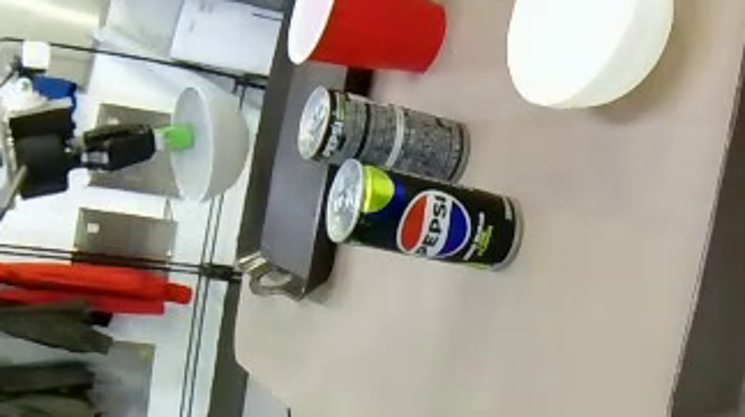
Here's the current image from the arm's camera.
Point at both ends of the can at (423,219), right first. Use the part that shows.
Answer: (519,241) and (327,198)
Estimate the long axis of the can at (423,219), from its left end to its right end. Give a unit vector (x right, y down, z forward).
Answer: x=0.91, y=0.20, z=0.36
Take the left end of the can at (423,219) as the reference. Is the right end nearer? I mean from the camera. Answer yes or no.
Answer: No.
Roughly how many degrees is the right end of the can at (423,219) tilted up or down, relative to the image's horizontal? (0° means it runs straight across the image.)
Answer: Down by 13°.
